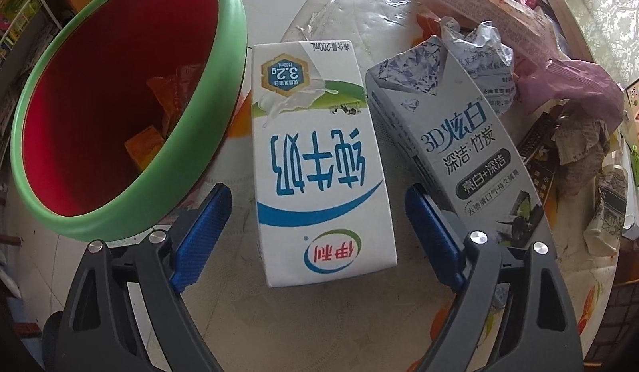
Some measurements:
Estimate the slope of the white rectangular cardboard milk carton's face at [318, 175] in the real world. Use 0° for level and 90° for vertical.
1 degree
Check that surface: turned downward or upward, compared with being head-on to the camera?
Upward
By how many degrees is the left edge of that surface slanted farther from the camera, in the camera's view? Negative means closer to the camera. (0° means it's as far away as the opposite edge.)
-4
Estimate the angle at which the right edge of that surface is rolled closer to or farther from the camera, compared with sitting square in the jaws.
3 degrees farther from the camera
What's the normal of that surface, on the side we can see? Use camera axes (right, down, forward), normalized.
(0.07, -0.14, -0.99)
